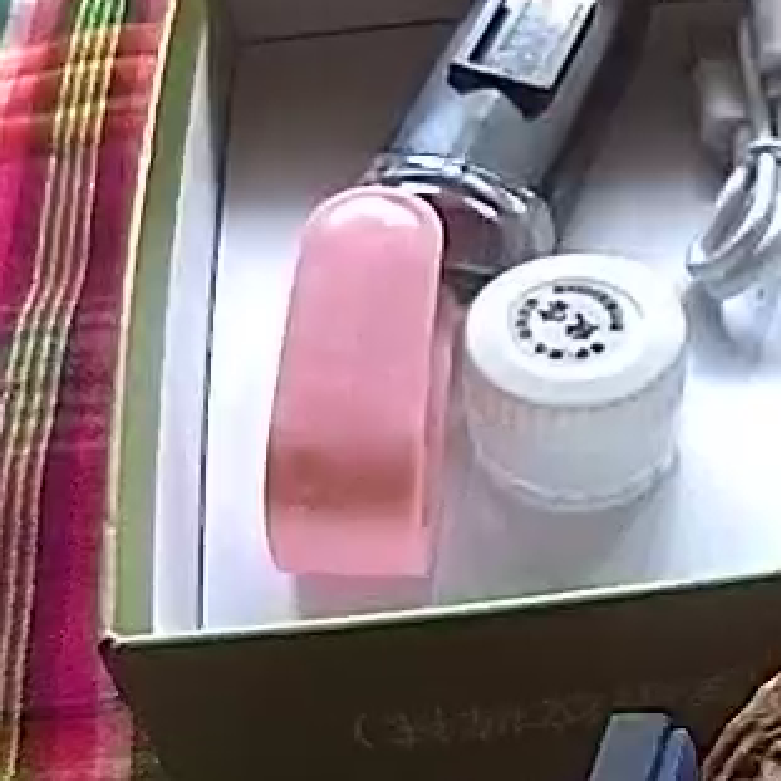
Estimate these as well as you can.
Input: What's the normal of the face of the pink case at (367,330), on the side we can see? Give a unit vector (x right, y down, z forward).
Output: [-0.02, -0.58, -0.81]
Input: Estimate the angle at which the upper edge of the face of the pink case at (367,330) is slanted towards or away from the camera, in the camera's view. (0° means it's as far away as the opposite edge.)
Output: 38° away.
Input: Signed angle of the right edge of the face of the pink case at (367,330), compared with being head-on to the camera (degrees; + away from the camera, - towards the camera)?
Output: -2
